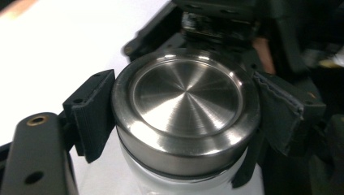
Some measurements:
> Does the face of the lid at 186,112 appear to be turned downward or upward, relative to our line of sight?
Up.
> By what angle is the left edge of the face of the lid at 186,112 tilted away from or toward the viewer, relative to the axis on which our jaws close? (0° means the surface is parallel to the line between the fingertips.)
0°.
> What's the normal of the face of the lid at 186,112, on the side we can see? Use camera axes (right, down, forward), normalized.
(-0.01, -0.58, -0.82)
